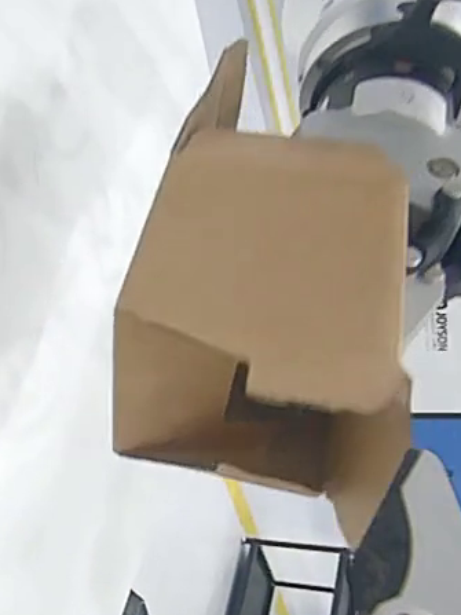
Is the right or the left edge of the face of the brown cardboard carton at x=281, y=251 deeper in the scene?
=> the right edge
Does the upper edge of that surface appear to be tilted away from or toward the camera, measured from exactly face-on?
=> away from the camera
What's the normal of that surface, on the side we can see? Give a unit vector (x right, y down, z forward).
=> x=0.15, y=-0.69, z=-0.71
